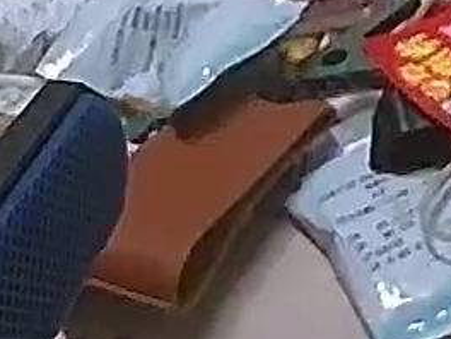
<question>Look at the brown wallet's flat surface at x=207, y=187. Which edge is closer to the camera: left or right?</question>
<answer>The right edge</answer>
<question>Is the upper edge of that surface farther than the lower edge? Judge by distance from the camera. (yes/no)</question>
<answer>Yes</answer>
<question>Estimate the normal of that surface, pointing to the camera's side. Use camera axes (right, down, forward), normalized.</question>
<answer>(-0.16, -0.77, -0.62)</answer>
